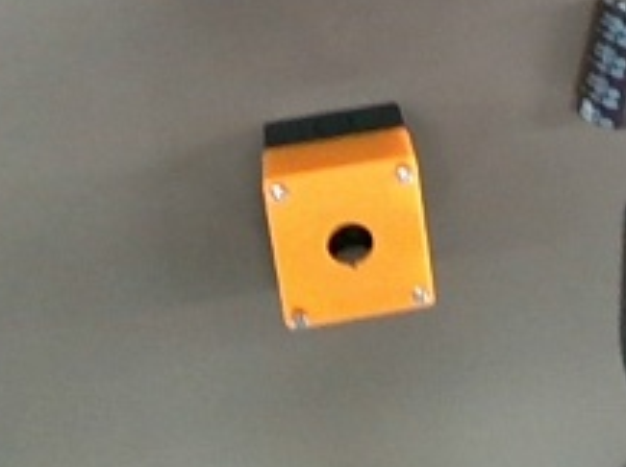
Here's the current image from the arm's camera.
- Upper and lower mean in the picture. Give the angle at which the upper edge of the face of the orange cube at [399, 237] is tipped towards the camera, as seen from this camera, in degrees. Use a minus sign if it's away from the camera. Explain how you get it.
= Normal (right, down, forward): [0.05, 0.49, -0.87]
Result: 30
